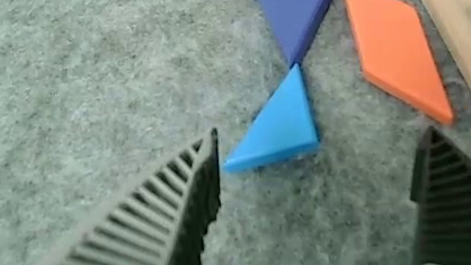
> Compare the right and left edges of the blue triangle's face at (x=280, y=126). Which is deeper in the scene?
left
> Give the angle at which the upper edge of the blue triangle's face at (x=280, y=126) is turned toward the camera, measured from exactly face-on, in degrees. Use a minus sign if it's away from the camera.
-25
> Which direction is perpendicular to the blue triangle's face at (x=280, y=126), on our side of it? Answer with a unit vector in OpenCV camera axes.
[-0.29, -0.41, -0.87]
